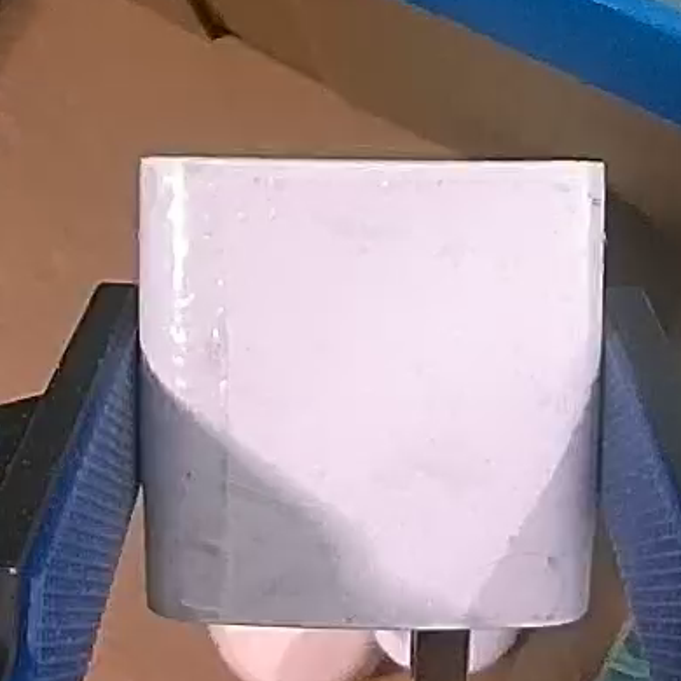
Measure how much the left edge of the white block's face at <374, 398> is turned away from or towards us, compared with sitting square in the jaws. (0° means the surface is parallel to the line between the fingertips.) 1 deg towards
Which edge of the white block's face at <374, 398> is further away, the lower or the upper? Lower
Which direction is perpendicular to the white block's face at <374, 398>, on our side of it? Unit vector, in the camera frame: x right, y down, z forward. x=-0.01, y=0.13, z=-0.99
